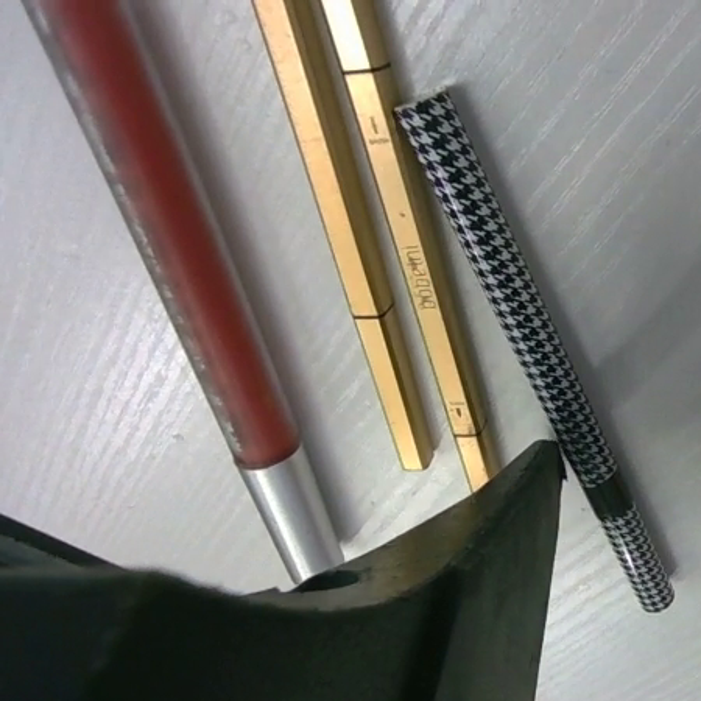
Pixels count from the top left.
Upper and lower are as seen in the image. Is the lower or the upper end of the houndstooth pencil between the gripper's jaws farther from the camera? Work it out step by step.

Ends: upper (420,99); lower (663,609)
Axis, lower to upper (right, down, forward): x=-0.48, y=-0.82, z=-0.32
Result: The lower end.

